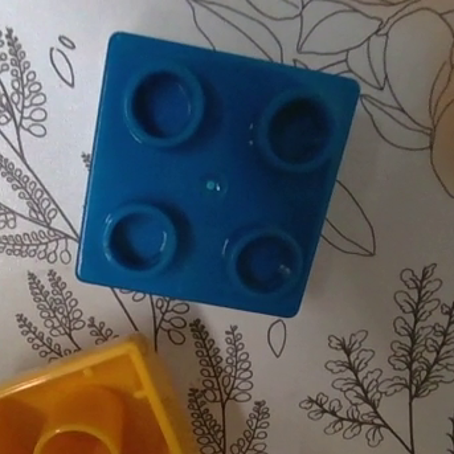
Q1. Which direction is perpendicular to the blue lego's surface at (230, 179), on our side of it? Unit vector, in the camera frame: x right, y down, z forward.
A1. (0.14, 0.16, -0.98)

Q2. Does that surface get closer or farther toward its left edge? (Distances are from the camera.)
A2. closer

